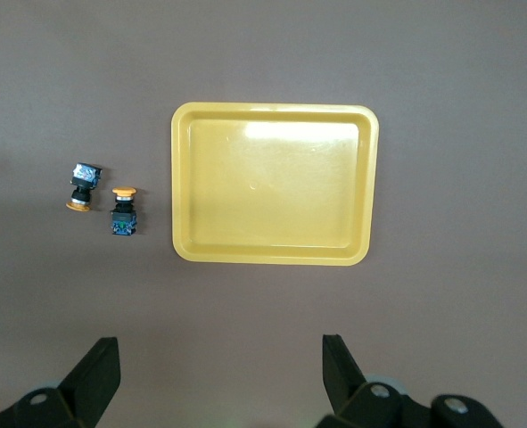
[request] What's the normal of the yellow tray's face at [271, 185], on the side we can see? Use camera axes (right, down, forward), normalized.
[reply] x=0.02, y=0.17, z=-0.99
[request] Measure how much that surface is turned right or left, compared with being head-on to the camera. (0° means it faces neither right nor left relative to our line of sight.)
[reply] right by 2°
